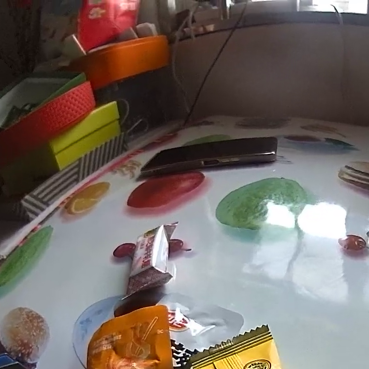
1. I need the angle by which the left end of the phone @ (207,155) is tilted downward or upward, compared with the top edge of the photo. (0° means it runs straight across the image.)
downward by 8 deg
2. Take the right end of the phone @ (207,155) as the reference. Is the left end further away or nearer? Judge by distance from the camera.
further away
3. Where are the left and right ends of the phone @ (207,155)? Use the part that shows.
(138,168) and (277,149)
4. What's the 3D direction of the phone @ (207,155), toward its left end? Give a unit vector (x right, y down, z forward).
x=-0.94, y=0.12, z=0.32
